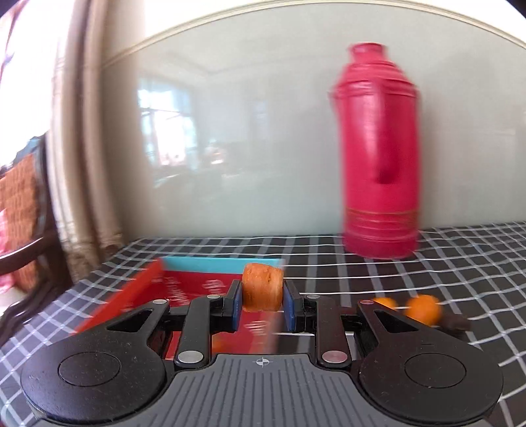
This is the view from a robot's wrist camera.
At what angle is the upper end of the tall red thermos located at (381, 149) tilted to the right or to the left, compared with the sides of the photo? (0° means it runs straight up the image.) 3° left
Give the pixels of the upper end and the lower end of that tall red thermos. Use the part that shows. (368, 42) and (377, 258)
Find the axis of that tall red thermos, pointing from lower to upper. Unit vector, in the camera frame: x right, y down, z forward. [-0.12, -0.94, -0.31]
